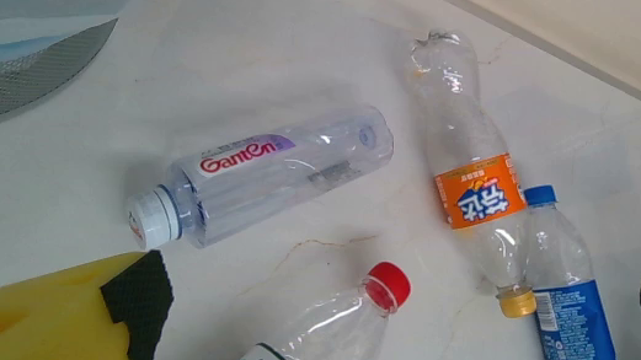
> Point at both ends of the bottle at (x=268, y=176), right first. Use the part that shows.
(x=388, y=128) and (x=131, y=230)
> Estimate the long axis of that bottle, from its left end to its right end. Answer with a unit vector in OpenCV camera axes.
[0.79, -0.34, 0.52]
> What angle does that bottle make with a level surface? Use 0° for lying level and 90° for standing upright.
1°
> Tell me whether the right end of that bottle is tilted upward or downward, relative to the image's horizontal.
upward
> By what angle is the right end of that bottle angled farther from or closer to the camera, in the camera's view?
farther from the camera by 28°
